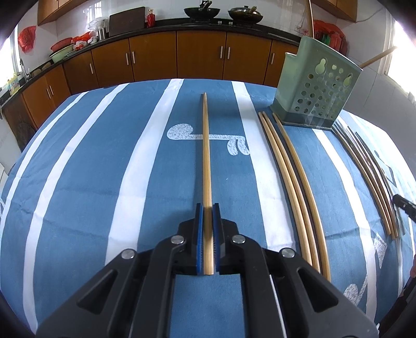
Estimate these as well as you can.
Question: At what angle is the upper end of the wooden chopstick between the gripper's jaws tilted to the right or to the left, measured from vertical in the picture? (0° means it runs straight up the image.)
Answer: 1° left.

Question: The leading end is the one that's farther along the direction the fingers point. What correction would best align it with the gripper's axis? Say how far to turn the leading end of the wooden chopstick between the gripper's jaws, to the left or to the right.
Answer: Turn it 1° right.

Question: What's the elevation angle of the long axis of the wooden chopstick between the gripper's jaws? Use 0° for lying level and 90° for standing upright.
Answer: 1°.

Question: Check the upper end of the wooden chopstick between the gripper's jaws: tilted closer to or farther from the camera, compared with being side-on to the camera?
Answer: Farther.

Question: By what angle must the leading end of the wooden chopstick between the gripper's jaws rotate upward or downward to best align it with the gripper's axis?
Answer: Turn it 36° down.

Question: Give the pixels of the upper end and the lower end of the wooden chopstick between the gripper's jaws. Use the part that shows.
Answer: [204, 92] and [209, 274]

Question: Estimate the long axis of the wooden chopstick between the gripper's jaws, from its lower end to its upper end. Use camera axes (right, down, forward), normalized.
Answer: x=-0.02, y=-0.78, z=0.63

